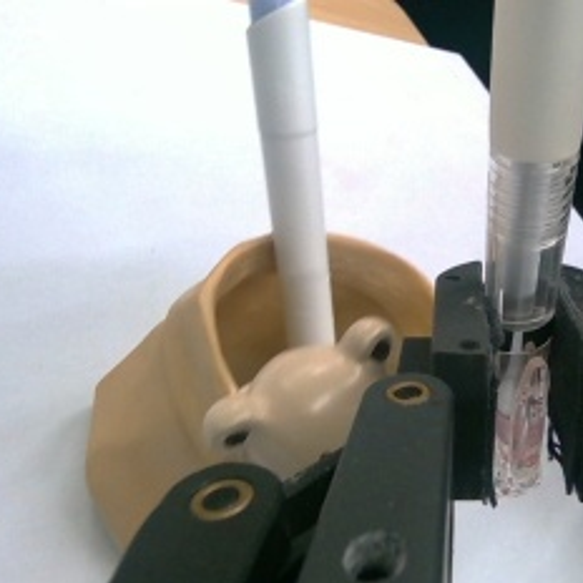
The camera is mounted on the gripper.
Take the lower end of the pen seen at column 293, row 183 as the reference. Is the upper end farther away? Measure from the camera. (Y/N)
N

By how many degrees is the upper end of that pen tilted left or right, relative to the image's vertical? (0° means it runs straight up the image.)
6 deg left.

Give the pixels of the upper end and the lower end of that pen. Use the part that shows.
column 273, row 0 and column 311, row 345

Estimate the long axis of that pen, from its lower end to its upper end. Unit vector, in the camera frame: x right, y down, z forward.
x=-0.11, y=-0.88, z=-0.46

